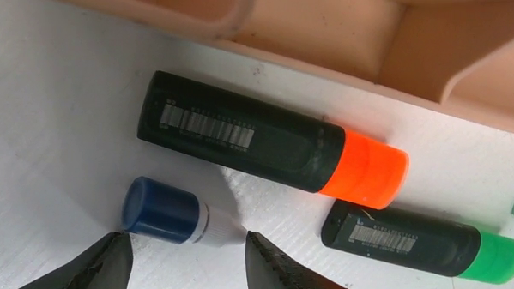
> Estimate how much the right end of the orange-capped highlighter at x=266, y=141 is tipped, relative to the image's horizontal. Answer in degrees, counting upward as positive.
-16
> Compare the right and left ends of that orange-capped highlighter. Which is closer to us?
the left end
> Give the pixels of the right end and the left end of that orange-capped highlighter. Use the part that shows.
x=403, y=181 and x=142, y=106
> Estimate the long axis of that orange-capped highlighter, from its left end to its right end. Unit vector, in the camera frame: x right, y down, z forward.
(0.90, 0.26, 0.35)
